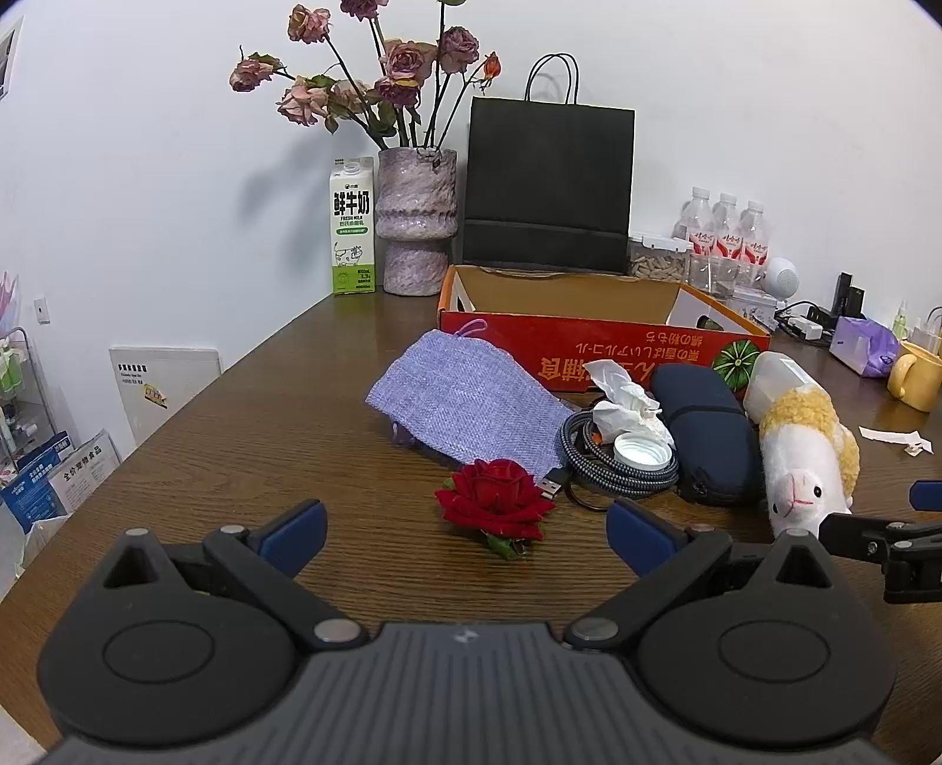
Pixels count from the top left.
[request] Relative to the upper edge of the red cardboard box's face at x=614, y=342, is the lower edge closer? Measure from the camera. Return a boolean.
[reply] False
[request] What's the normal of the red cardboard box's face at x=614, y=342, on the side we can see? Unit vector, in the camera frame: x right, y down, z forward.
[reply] (-0.01, 0.46, -0.89)
